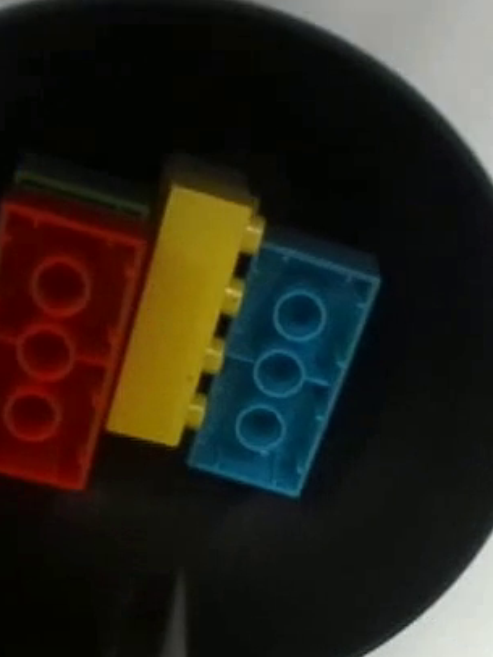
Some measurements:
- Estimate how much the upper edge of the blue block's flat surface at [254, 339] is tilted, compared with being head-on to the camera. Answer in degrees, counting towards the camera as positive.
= 20
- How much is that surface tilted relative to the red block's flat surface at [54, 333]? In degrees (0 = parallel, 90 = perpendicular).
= 11 deg.
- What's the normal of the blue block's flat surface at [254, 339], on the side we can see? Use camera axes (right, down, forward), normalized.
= [-0.13, 0.33, -0.93]
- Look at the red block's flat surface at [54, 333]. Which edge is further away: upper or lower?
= The lower edge.
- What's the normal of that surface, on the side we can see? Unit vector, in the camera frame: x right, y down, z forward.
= [0.03, 0.42, -0.91]
